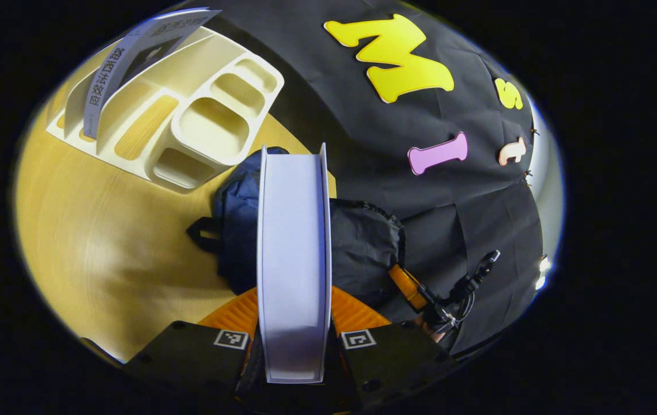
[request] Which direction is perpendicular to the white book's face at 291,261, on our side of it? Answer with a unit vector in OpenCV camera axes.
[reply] [0.22, -0.25, -0.94]
